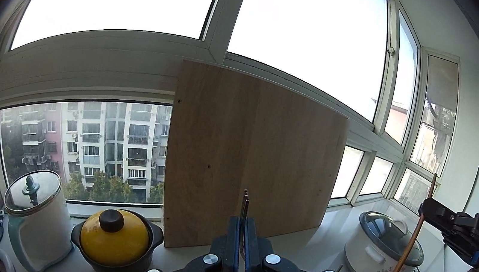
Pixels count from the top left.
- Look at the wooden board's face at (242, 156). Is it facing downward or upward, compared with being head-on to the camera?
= Down
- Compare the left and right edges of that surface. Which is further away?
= Right
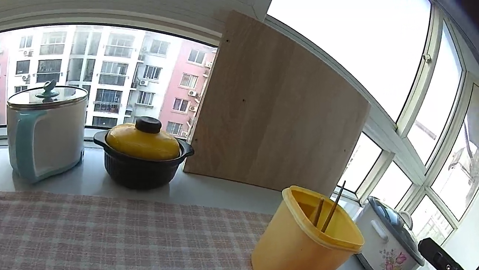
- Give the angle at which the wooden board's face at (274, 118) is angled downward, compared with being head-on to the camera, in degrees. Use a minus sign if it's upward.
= 15
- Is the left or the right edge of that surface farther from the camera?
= Right
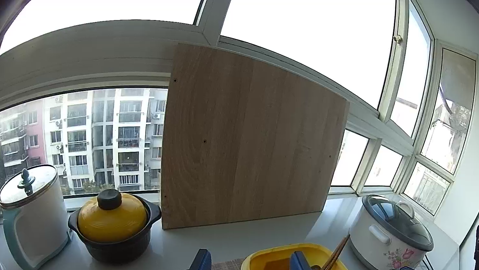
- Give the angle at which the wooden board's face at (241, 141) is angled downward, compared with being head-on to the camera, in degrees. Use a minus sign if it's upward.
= 11
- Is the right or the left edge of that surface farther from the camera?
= Right
